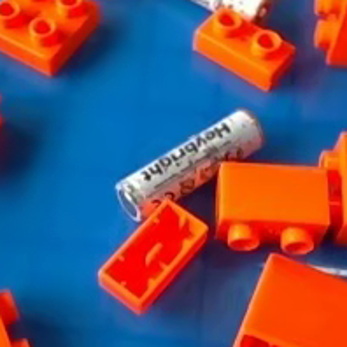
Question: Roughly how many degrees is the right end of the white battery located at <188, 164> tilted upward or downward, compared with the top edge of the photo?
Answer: 32° upward

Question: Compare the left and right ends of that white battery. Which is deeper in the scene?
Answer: The right end

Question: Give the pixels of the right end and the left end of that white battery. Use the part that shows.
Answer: <257, 121> and <121, 205>

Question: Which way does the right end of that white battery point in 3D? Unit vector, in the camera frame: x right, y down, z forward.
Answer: [0.81, -0.50, 0.30]

